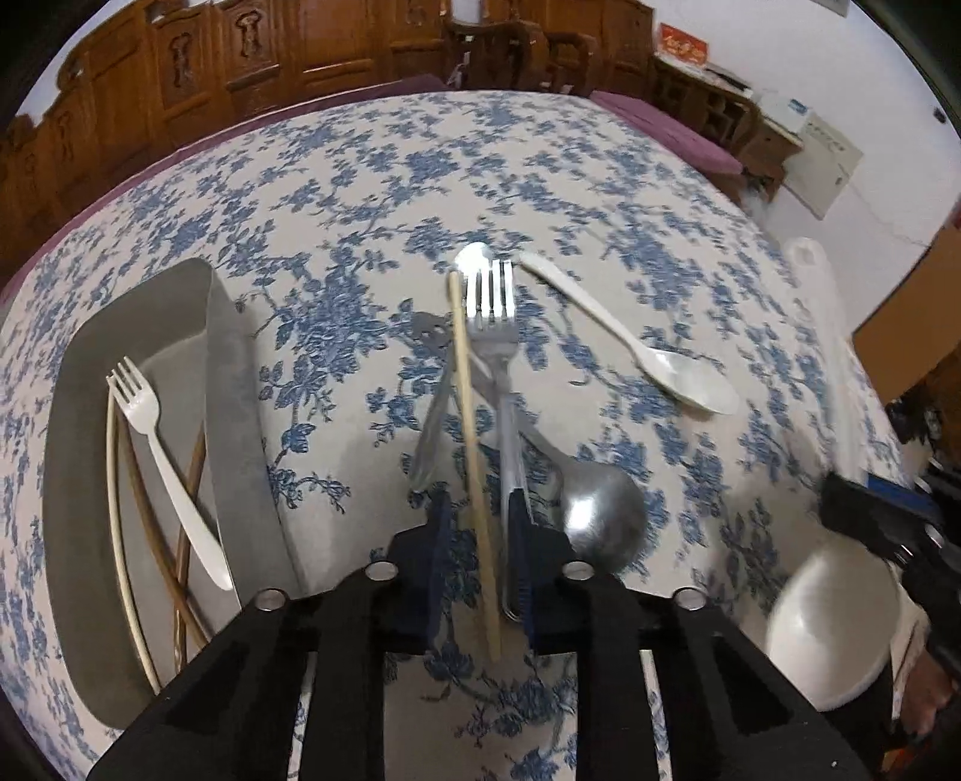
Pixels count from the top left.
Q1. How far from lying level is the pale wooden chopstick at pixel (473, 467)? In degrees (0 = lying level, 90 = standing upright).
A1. 2 degrees

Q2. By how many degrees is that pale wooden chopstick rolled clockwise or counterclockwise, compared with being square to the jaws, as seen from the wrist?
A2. 8 degrees CCW

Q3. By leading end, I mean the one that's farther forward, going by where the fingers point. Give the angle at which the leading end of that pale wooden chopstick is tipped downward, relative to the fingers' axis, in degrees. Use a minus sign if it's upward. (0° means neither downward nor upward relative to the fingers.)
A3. -51

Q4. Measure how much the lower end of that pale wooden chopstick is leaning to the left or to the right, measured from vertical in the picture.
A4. 6 degrees right

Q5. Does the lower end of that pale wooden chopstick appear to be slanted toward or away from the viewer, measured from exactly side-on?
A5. toward

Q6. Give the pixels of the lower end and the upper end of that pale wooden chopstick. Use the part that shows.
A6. (496, 661) and (453, 271)

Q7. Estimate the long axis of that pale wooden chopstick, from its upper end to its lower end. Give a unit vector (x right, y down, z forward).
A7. [0.11, 0.89, -0.44]

